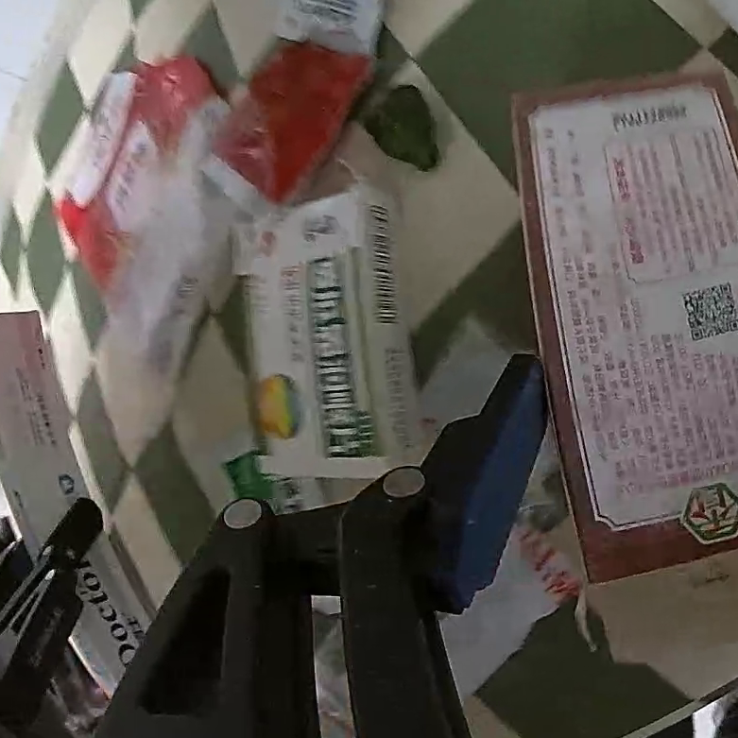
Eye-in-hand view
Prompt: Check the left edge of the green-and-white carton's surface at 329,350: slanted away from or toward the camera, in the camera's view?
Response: away from the camera

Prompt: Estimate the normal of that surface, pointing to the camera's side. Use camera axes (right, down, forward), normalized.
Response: [-0.63, 0.07, -0.77]

